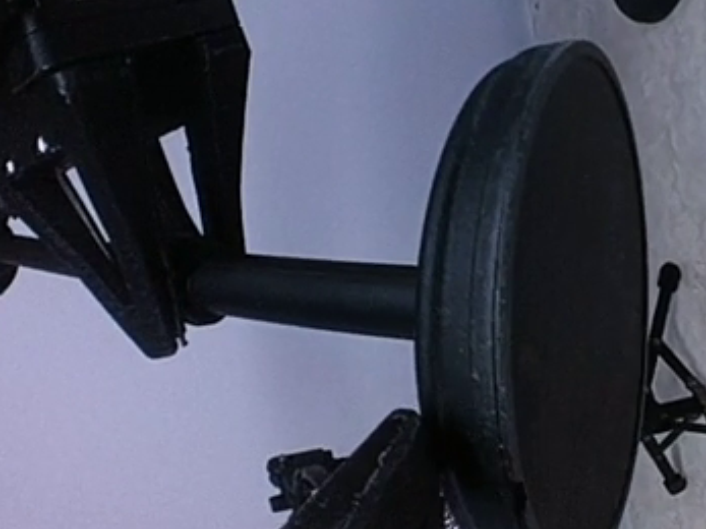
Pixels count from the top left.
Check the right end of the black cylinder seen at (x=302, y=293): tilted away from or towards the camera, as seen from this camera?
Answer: towards
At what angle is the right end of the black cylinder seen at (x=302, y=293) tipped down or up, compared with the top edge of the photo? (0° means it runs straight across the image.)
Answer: down by 5 deg
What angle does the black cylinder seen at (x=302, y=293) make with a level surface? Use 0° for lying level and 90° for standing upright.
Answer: 40 deg
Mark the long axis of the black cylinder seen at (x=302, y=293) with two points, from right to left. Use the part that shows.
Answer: (x=417, y=300) and (x=188, y=281)
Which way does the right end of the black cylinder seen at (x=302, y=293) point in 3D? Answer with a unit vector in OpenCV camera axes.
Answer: [0.74, 0.01, -0.68]
